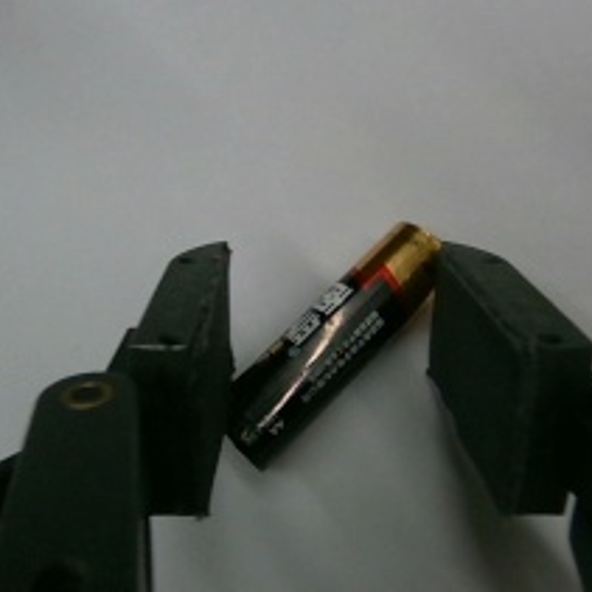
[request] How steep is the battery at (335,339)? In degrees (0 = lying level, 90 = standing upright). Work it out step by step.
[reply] Ends: lower (237,445); upper (430,234)
Axis, upper to lower (right, down, forward): x=-0.67, y=0.68, z=-0.30
Up: x=-0.09, y=-0.40, z=-0.91
Result: 3°
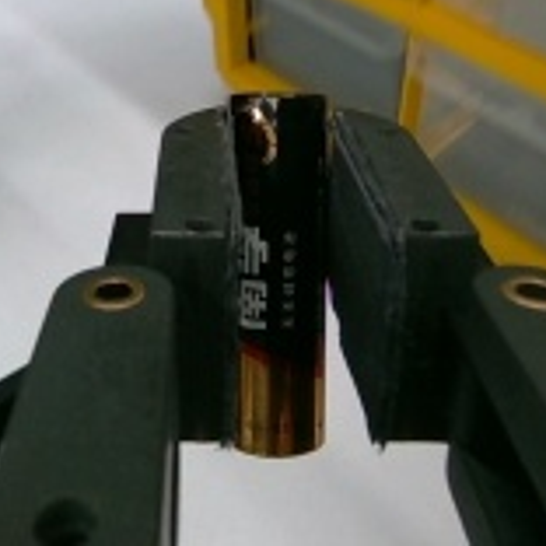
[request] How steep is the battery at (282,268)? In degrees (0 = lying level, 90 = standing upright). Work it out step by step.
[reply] Ends: upper (281,95); lower (282,456)
Axis, lower to upper (right, down, forward): x=0.01, y=-0.99, z=-0.12
Up: x=-0.02, y=-0.62, z=-0.78
Result: 46°
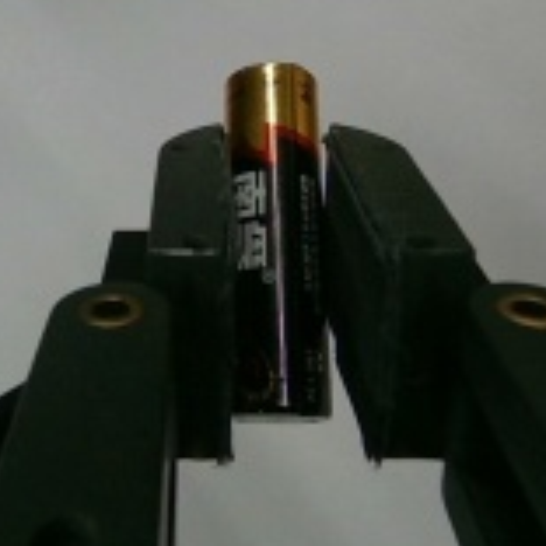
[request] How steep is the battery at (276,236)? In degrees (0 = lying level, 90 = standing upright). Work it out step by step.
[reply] Ends: lower (278,418); upper (273,64)
Axis, upper to lower (right, down, forward): x=0.01, y=0.93, z=-0.36
Up: x=-0.03, y=-0.43, z=-0.90
Result: 4°
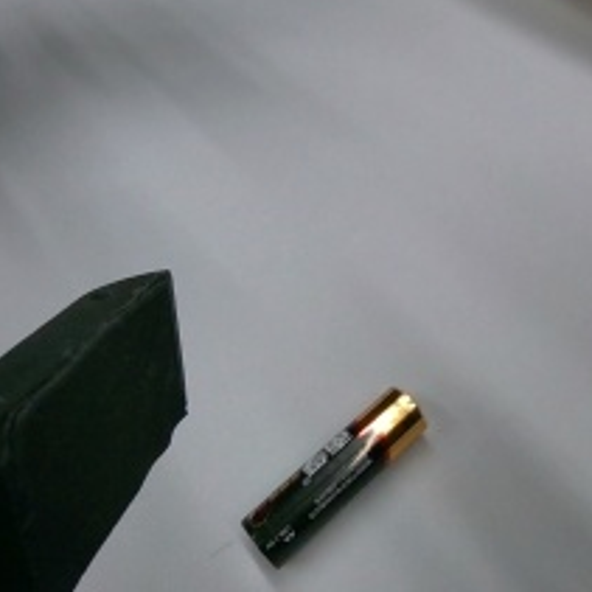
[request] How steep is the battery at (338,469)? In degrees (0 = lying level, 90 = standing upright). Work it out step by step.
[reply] Ends: left (254,544); right (414,401)
Axis, right to left (right, down, forward): x=-0.78, y=0.56, z=-0.26
Up: x=-0.20, y=-0.56, z=-0.80
Result: 3°
